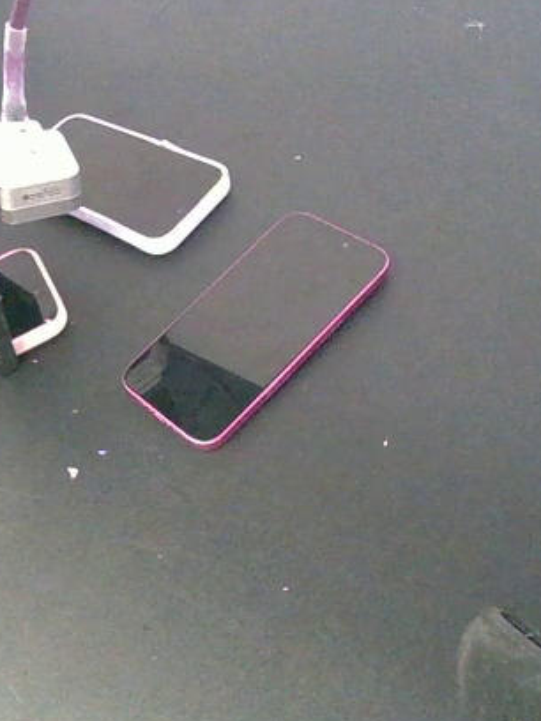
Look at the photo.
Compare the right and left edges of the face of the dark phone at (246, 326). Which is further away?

the left edge

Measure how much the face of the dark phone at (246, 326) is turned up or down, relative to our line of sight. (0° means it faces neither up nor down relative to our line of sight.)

37 degrees up

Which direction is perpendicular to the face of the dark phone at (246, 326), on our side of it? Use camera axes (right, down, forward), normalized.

(-0.12, -0.55, -0.83)

